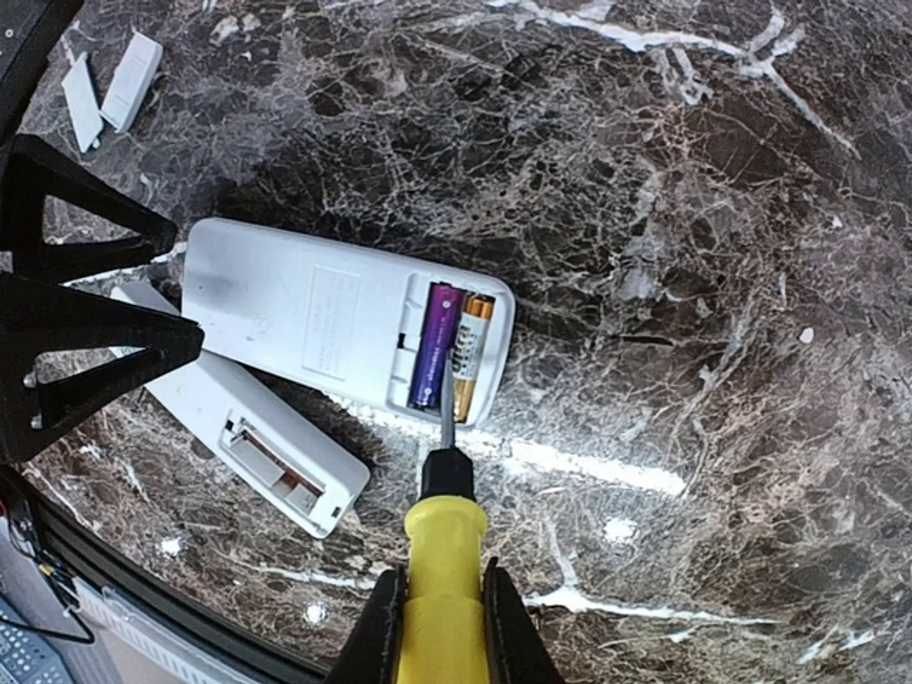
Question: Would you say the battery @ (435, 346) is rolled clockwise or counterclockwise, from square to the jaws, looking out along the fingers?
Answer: clockwise

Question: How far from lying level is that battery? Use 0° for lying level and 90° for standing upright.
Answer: 0°

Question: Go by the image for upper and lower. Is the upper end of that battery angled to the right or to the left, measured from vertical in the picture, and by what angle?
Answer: 13° to the right

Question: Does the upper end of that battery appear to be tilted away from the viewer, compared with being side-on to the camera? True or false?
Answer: false

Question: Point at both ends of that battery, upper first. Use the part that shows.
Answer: (450, 284) and (420, 408)

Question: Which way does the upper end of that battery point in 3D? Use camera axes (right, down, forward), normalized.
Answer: x=0.23, y=-0.94, z=-0.26

